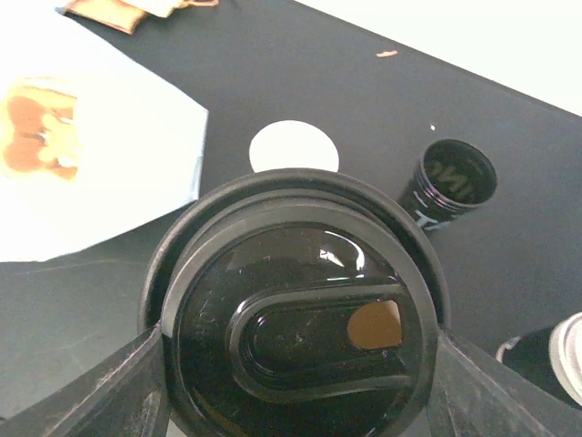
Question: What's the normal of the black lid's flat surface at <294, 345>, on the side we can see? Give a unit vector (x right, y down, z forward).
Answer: [0.05, 0.05, -1.00]

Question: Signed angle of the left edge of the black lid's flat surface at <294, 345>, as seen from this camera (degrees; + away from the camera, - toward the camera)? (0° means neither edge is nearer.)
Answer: -4

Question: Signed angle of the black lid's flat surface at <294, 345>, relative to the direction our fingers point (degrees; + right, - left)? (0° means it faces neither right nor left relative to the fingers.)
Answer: 4

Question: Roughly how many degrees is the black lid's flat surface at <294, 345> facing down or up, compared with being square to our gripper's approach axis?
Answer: 23 degrees up.

